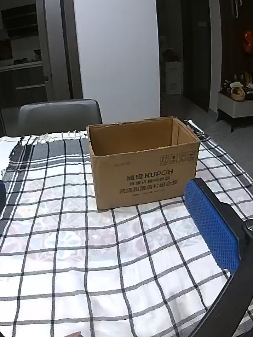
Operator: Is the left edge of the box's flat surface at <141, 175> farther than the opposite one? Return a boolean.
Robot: false
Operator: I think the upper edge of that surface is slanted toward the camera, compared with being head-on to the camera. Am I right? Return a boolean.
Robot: true
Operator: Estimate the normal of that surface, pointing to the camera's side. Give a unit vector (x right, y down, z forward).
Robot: x=0.20, y=0.58, z=-0.79
